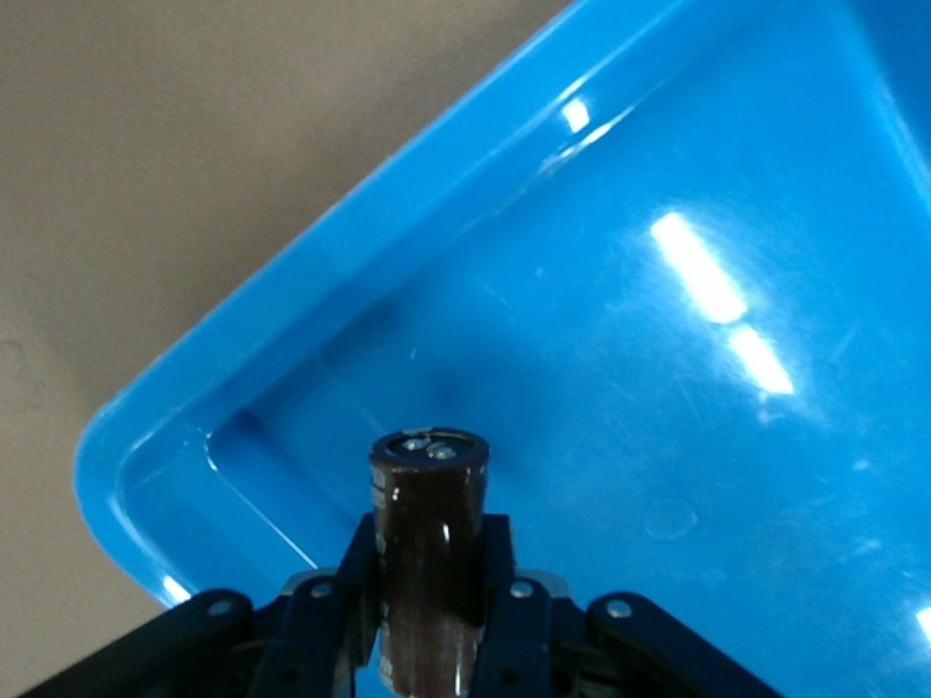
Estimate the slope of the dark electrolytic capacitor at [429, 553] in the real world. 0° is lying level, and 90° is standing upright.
13°
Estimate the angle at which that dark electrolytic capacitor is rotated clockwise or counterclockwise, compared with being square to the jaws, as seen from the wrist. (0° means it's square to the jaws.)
clockwise by 4°
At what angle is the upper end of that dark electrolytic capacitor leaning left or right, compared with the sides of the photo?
right by 2°
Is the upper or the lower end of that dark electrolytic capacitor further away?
lower
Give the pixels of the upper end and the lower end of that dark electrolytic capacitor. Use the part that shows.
[434, 429] and [424, 697]
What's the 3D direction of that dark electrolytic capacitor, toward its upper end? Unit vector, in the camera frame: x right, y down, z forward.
(0.04, -0.99, -0.12)
